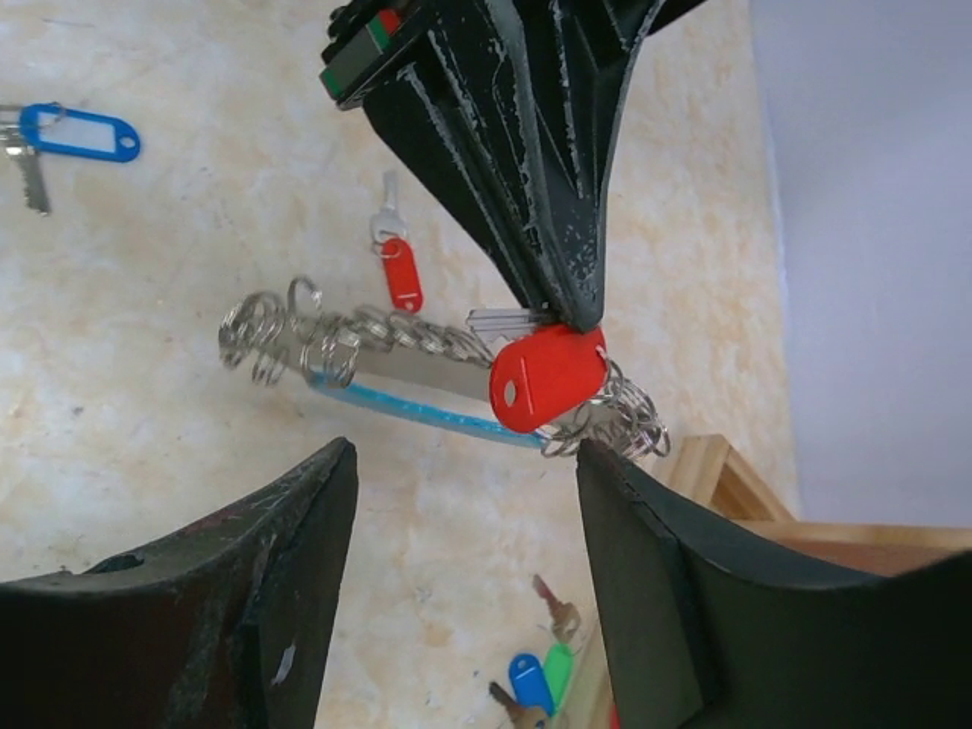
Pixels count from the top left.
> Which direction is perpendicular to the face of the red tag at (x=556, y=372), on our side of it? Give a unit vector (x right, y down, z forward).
(0.69, -0.11, -0.72)
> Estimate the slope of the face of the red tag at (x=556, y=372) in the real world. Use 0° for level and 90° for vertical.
9 degrees.
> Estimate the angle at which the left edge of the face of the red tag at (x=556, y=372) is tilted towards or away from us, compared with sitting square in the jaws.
Towards by 43 degrees.
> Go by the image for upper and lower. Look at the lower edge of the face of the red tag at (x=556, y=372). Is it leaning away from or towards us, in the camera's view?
Towards.
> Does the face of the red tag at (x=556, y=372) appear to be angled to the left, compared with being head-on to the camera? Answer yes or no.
No.
